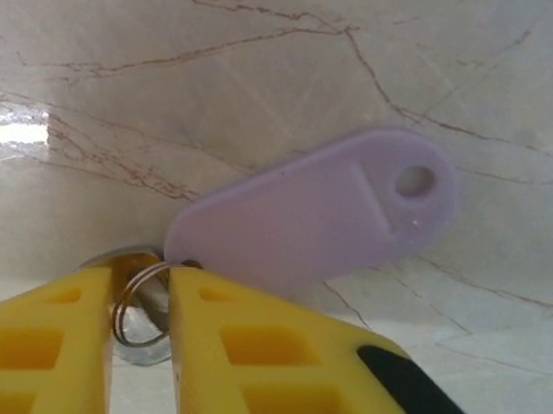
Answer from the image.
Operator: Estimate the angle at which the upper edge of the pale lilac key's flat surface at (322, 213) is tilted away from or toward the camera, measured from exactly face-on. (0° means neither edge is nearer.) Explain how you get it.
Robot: Normal (right, down, forward): (0.09, 0.55, -0.83)
Result: 34 degrees toward the camera.
